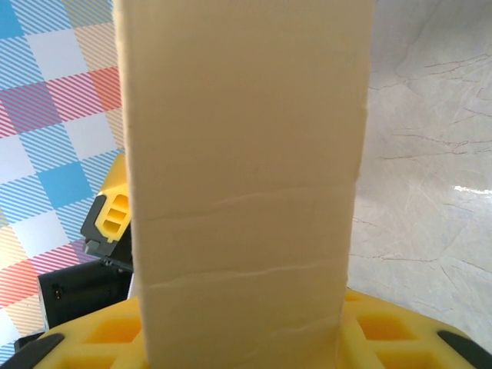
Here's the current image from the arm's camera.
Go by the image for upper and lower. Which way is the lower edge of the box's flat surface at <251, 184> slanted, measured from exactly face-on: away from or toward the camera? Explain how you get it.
Normal (right, down, forward): x=0.18, y=0.17, z=-0.97
Result: Away
